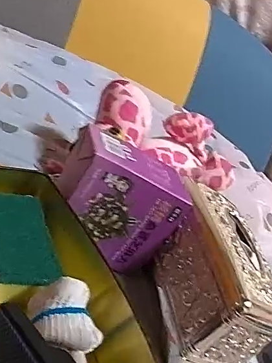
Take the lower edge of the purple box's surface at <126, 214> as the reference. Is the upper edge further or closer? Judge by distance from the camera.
Closer.
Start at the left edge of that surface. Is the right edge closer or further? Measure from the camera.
Further.
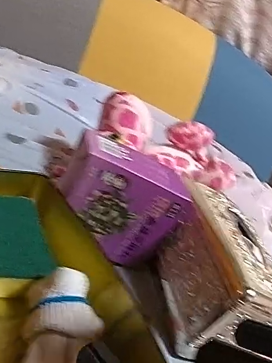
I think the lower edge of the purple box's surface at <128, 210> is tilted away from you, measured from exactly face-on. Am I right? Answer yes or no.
Yes.
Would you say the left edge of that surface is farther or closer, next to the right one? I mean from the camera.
Closer.
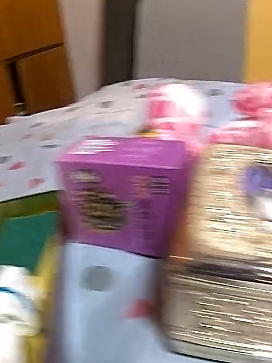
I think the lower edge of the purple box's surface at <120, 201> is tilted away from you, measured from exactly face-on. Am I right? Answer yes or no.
Yes.
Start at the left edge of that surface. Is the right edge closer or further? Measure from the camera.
Closer.
